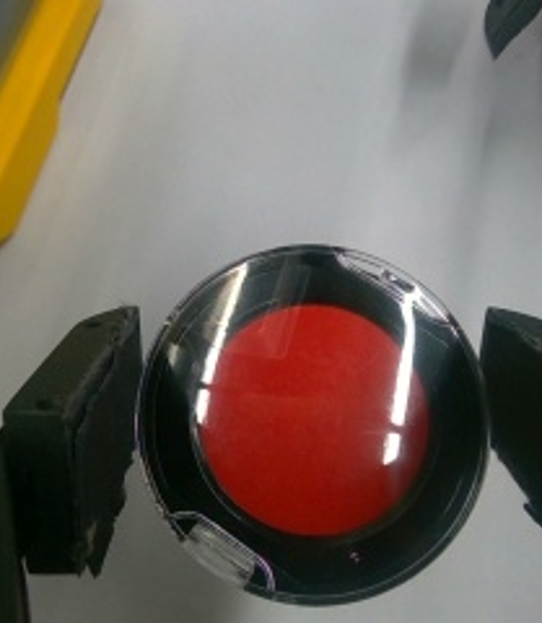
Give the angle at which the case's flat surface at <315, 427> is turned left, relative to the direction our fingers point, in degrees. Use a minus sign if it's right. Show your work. Normal (right, down, forward): x=0.01, y=-0.24, z=-0.97
Fingers: x=-0.01, y=-0.30, z=0.95
Result: 0
